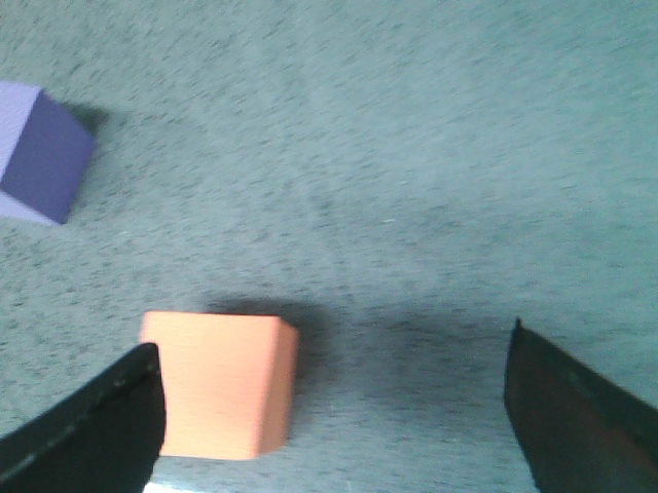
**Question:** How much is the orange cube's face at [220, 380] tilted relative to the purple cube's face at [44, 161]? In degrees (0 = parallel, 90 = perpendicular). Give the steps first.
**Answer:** Normal (right, down, forward): (-0.08, -0.29, -0.95)
Other normal: (0.99, 0.13, -0.07)
Result: 87 deg

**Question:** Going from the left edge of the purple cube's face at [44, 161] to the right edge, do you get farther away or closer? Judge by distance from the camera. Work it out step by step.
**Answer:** Normal (right, down, forward): (0.99, 0.13, -0.07)
Result: Farther away

